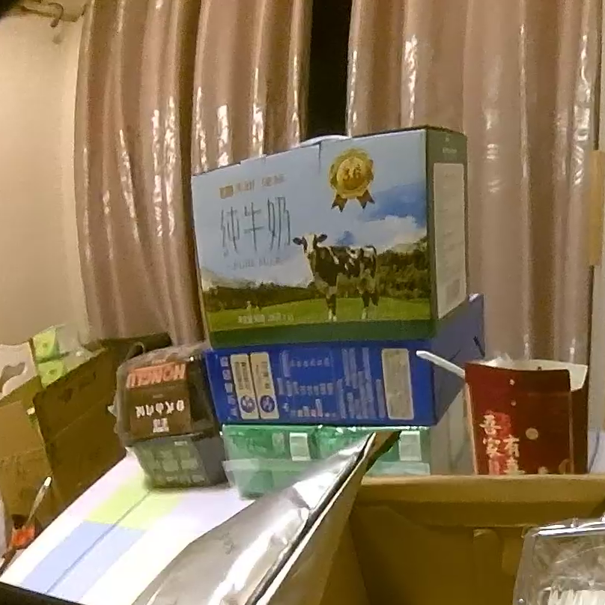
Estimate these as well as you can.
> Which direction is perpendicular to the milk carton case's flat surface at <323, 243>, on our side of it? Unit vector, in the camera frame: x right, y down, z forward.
[-0.51, 0.23, -0.83]
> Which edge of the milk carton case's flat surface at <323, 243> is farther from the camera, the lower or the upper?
lower
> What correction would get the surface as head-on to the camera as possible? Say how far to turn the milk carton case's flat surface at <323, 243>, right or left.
turn it right by 30°
